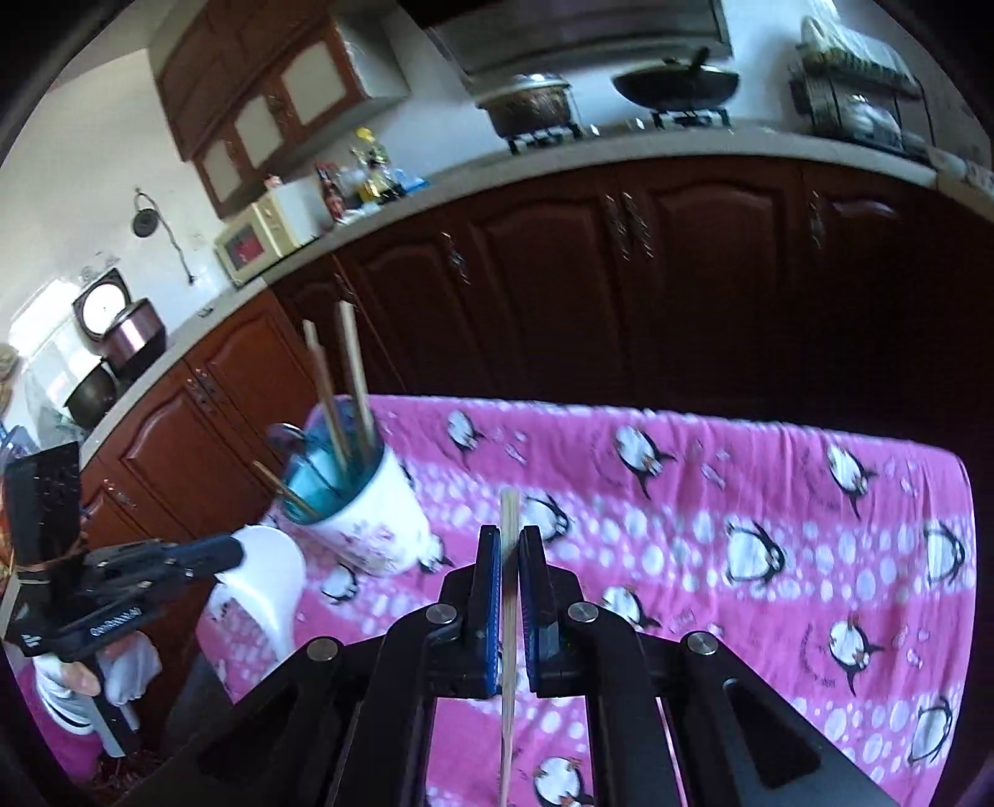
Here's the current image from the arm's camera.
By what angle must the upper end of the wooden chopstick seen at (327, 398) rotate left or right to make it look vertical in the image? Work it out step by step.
Ends: upper (310, 318); lower (348, 476)
Result: Turn it right by 14°
